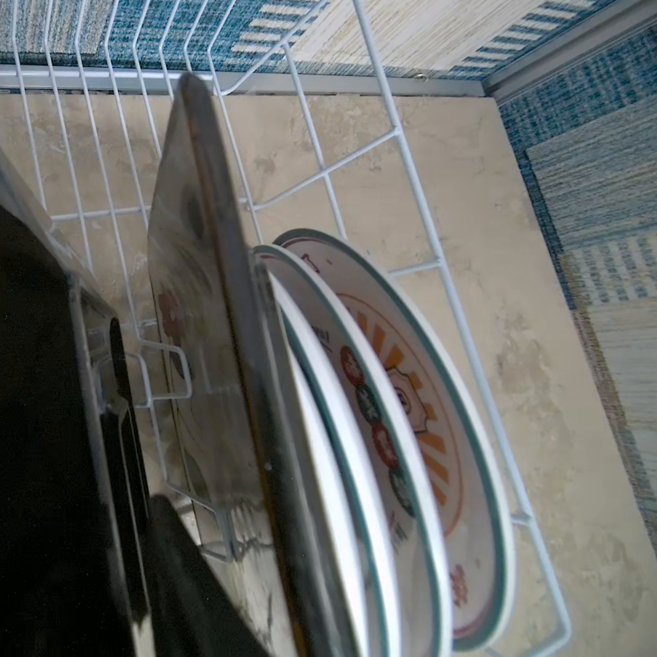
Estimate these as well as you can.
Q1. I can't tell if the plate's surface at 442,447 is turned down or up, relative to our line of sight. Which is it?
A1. Down

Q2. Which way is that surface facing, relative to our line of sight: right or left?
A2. Left

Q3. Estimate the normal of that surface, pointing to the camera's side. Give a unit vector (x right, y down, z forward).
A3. (-0.79, 0.14, -0.60)

